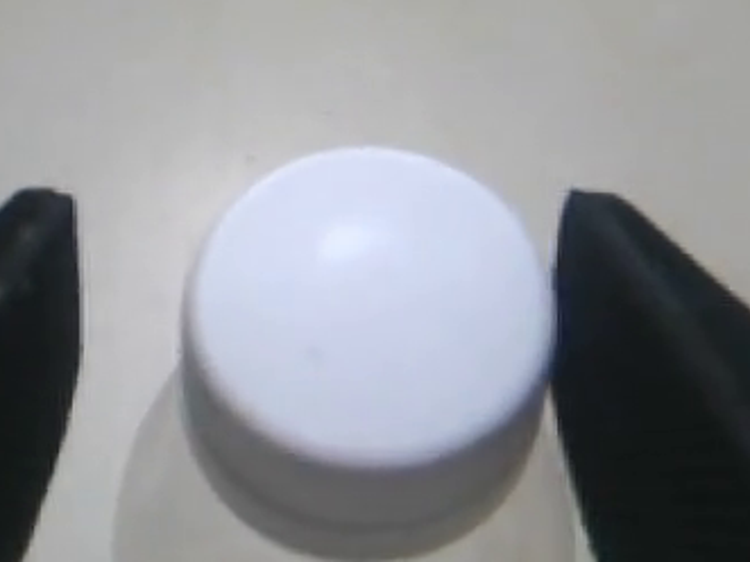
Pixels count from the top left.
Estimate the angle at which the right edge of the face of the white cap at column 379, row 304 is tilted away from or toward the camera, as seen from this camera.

3° away from the camera

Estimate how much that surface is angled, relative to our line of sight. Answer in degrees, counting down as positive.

-31

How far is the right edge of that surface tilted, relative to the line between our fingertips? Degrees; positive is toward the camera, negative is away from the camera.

1

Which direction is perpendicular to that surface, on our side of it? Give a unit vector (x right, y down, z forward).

[0.04, -0.53, -0.85]

